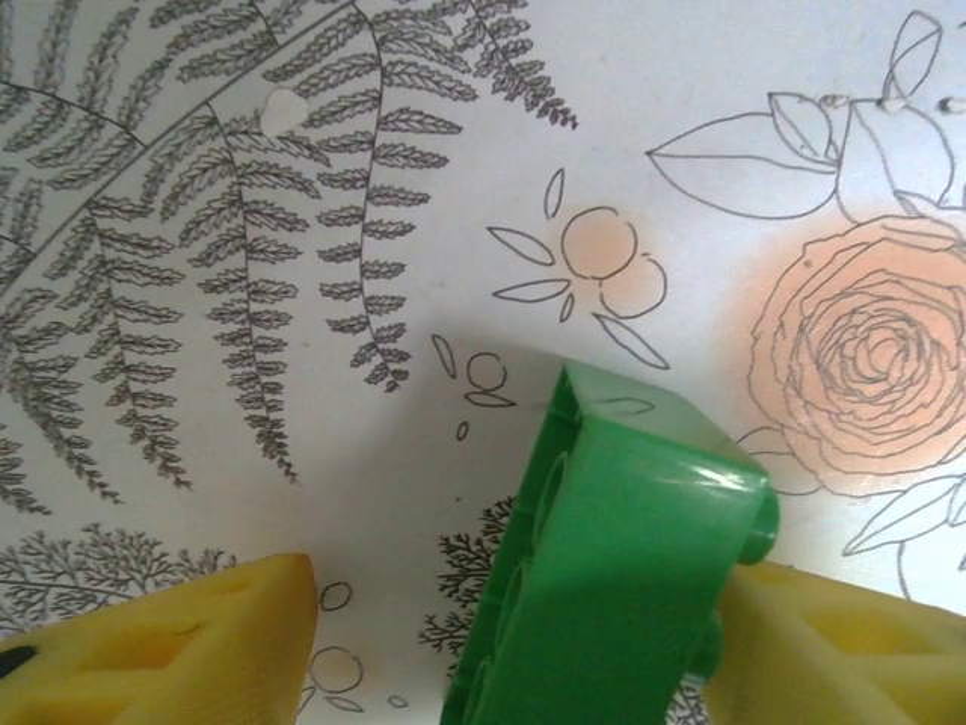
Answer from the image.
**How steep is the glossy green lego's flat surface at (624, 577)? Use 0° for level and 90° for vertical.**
2°

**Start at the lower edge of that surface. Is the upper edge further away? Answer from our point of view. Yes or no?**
No

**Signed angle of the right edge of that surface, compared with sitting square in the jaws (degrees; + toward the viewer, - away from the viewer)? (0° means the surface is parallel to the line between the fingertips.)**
1

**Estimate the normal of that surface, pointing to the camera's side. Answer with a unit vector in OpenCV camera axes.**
[-0.04, 0.20, -0.98]

